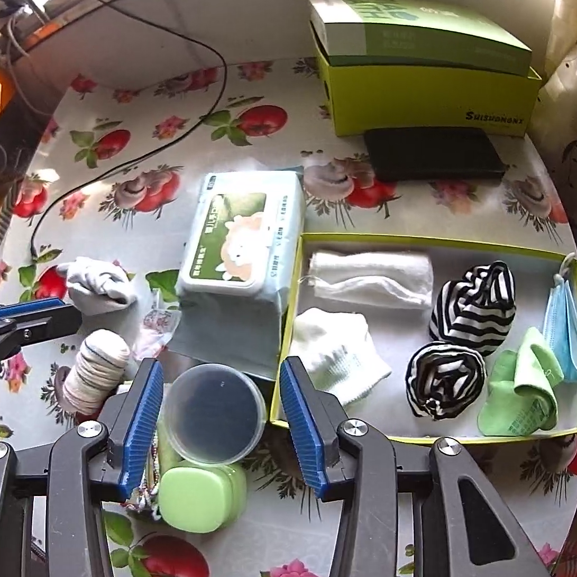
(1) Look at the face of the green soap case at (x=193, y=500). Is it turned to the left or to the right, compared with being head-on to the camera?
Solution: to the left
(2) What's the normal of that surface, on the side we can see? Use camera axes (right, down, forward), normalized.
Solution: [-0.11, -0.38, -0.92]
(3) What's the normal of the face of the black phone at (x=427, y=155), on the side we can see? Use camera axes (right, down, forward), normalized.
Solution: [-0.15, -0.37, -0.92]
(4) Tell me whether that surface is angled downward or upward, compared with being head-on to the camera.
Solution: upward
